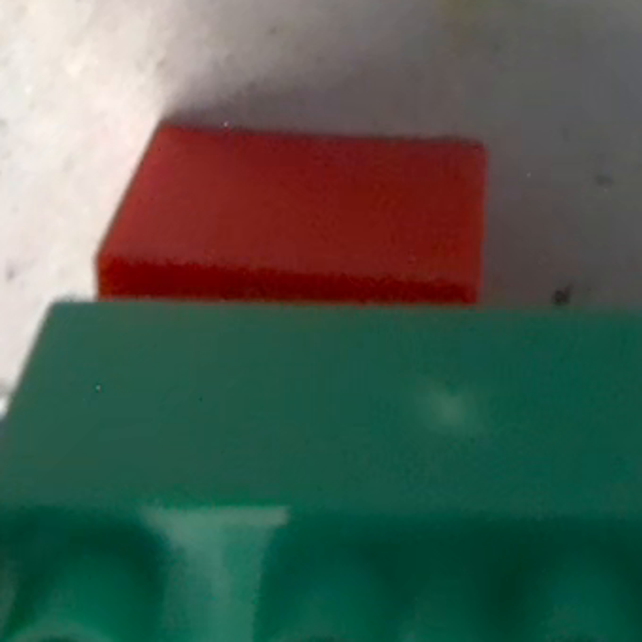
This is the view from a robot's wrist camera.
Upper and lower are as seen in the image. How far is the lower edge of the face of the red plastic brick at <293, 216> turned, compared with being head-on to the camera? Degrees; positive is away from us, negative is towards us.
-57

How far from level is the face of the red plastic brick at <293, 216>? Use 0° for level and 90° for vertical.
88 degrees

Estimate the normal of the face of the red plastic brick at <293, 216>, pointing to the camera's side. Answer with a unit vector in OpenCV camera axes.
(0.01, -0.81, -0.59)

